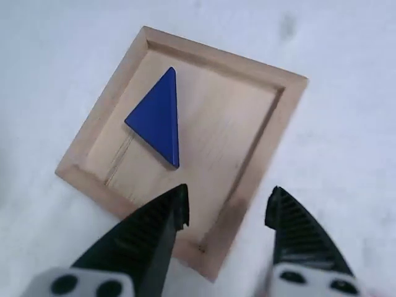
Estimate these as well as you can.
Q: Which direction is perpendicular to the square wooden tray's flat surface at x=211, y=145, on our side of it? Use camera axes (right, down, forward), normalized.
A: x=-0.24, y=-0.31, z=-0.92
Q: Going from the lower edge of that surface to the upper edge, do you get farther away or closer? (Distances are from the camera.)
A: farther away
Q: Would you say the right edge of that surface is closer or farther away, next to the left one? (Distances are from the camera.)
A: closer
